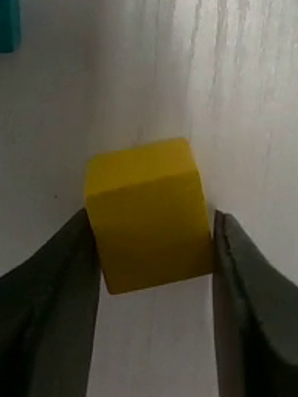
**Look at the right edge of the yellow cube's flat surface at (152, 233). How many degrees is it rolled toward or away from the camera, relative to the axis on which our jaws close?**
6 deg away from the camera

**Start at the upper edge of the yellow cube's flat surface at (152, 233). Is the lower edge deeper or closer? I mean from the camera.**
Deeper

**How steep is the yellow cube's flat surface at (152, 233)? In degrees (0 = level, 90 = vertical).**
3 deg

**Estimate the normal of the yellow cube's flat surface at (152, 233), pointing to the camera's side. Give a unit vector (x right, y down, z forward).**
[0.05, 0.39, -0.92]

